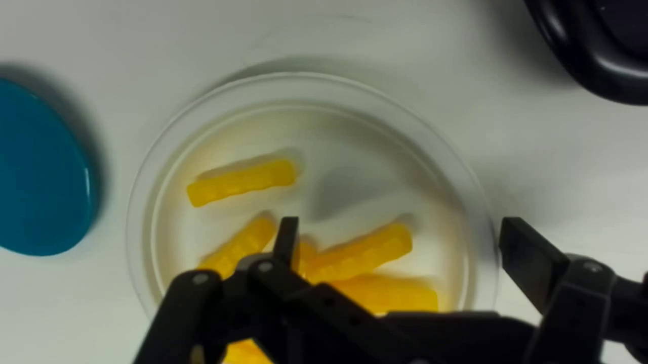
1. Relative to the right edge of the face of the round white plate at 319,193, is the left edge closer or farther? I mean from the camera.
farther
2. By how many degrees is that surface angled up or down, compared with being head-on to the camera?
19 degrees down
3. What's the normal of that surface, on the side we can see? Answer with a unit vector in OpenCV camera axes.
[-0.15, 0.29, -0.95]
